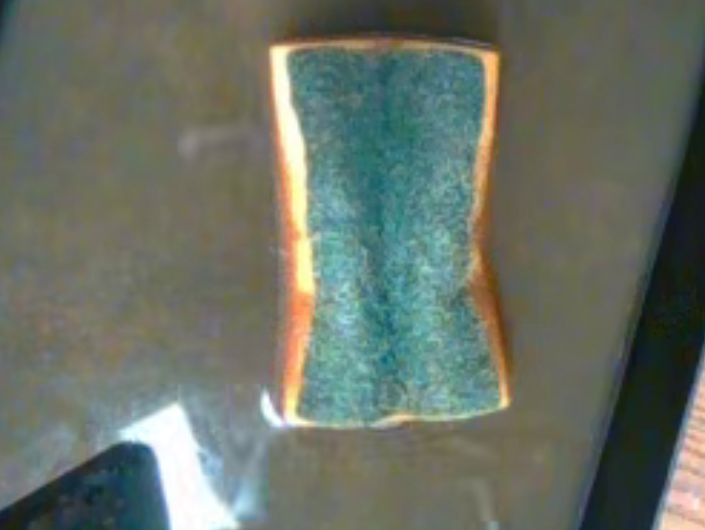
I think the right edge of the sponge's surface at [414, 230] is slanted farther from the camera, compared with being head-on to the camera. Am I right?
yes
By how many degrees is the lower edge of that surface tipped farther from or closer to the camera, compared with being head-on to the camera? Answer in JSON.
{"direction": "farther", "degrees": 9}
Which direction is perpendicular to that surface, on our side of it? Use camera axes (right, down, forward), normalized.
(0.24, 0.19, -0.95)
